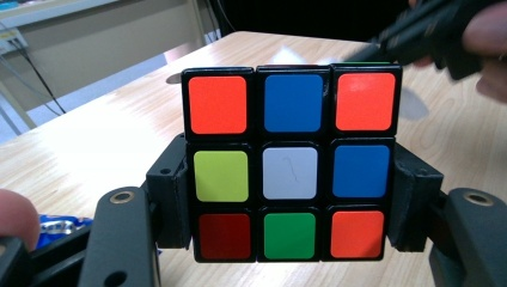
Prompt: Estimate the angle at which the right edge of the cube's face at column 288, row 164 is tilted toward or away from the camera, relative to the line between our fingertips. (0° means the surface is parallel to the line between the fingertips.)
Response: 2 degrees toward the camera

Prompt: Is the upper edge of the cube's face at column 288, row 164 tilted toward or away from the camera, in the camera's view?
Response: Toward the camera

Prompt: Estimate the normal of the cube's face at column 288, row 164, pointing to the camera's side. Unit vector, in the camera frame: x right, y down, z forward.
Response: (-0.03, 0.18, -0.98)

